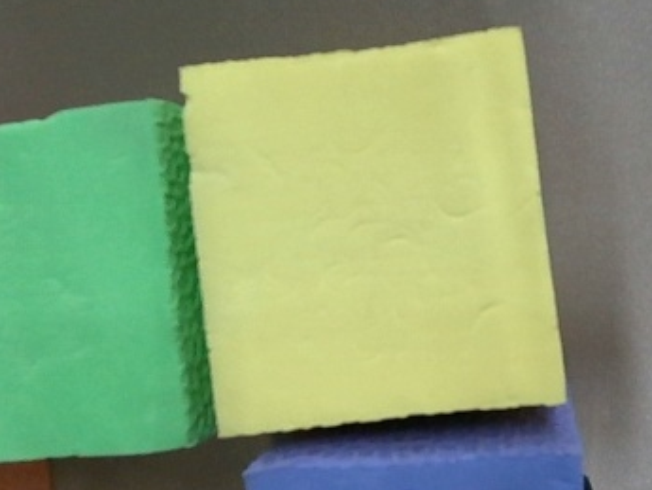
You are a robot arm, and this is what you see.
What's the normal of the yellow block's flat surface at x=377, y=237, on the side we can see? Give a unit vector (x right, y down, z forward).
(-0.28, 0.01, -0.96)
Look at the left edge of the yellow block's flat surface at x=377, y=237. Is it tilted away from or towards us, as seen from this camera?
Away.
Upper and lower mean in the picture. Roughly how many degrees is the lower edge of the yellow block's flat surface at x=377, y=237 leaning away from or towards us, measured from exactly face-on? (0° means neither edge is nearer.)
0°.
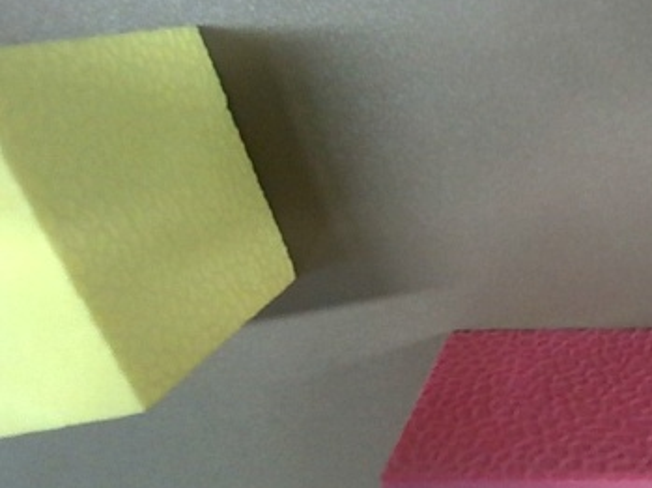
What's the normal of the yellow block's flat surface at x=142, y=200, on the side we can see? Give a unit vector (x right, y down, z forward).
(0.86, -0.20, -0.47)
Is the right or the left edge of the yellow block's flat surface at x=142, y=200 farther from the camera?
Right.
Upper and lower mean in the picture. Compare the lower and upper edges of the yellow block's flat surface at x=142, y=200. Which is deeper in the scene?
Upper.
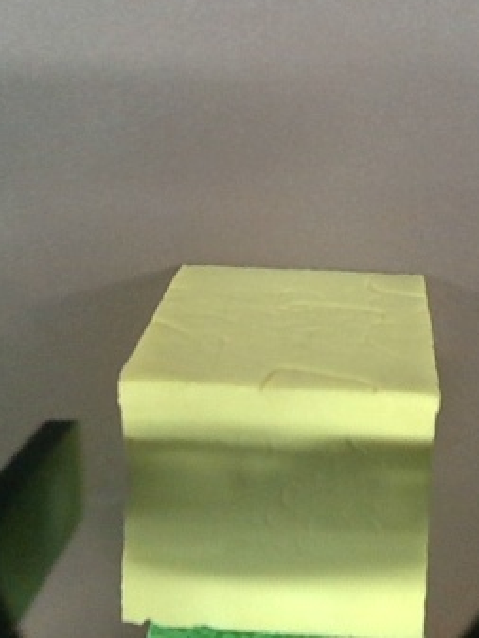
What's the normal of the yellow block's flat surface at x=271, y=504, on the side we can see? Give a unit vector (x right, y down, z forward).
(-0.14, 0.41, -0.90)
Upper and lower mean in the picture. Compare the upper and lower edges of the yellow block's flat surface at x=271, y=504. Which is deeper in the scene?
Lower.
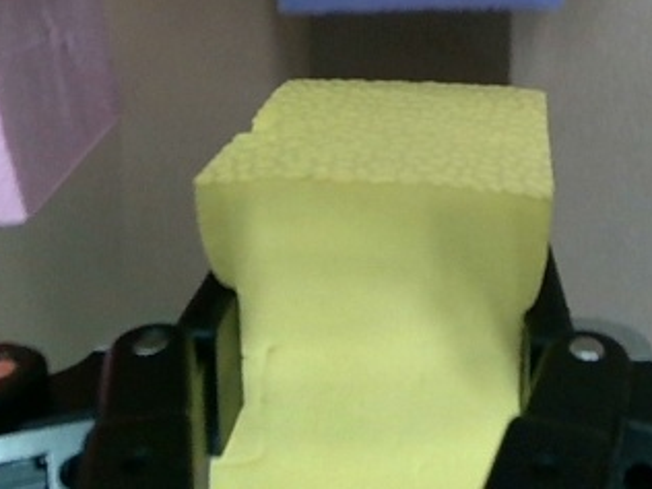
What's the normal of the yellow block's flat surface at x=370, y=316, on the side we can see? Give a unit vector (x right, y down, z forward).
(-0.20, 0.41, -0.89)
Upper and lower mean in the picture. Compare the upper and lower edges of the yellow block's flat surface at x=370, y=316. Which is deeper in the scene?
Lower.
